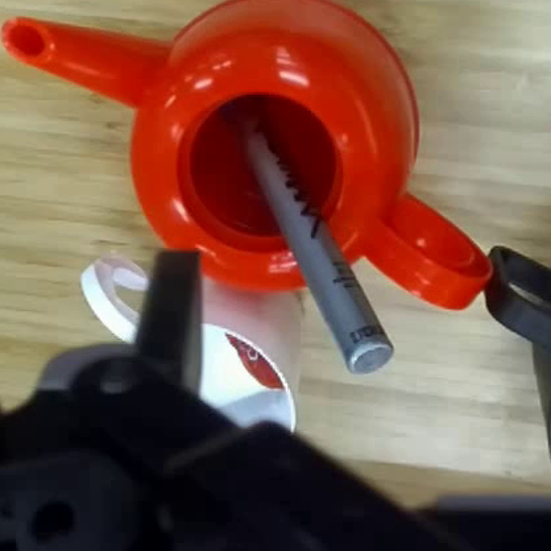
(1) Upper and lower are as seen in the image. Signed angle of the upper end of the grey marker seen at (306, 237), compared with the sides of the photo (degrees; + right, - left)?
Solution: -29
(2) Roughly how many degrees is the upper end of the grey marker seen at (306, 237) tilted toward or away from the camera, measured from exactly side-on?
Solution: away by 40°
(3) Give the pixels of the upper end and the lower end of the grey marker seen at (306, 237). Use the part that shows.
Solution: (235, 110) and (379, 368)
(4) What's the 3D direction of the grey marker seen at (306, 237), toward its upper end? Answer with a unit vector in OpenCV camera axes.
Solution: (-0.36, -0.70, 0.61)
